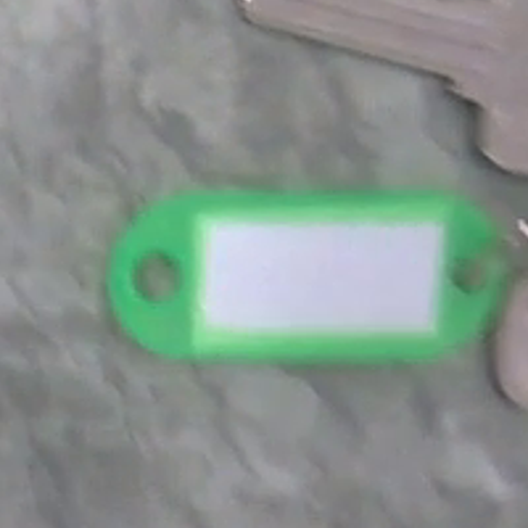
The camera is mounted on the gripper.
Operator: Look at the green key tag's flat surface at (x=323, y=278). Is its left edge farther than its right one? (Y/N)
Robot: N
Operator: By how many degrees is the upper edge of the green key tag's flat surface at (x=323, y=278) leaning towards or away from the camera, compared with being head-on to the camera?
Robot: towards the camera by 5 deg
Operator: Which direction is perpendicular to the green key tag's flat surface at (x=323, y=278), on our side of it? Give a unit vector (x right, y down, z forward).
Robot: (0.41, 0.06, -0.91)
